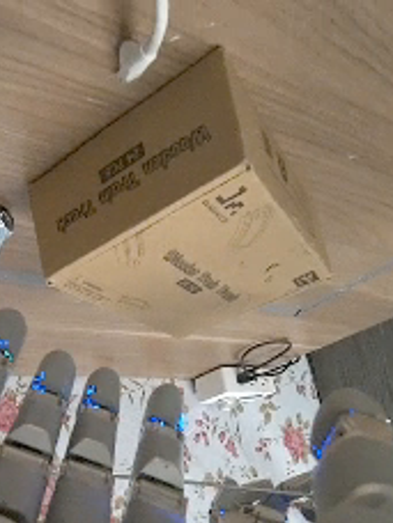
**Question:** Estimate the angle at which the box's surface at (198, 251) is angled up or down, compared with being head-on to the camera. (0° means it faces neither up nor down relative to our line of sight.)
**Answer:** Down by 64 degrees

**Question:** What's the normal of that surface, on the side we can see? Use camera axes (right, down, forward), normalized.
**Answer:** x=0.24, y=0.88, z=-0.41

